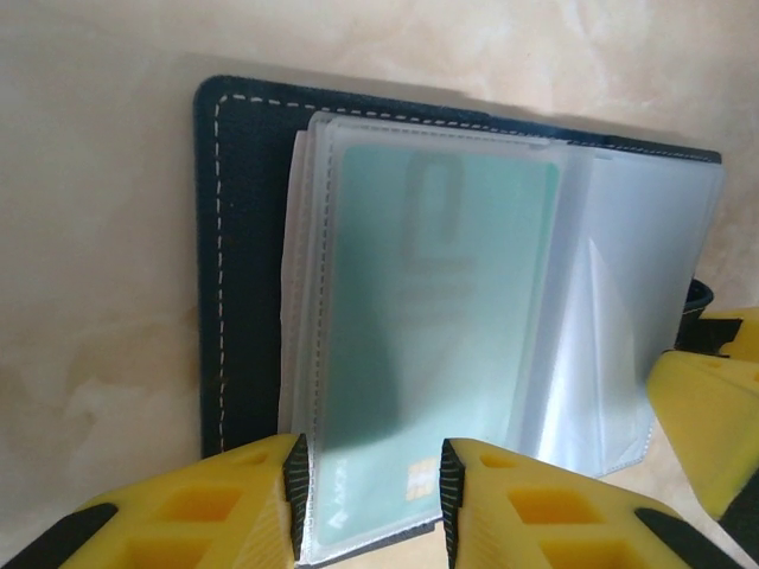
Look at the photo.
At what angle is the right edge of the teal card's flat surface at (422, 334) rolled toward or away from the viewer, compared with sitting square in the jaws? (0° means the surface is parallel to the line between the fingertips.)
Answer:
30° away
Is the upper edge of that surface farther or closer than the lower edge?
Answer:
closer
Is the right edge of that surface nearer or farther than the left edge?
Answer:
farther
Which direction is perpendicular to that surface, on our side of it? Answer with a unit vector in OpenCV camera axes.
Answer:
x=0.51, y=0.27, z=-0.82
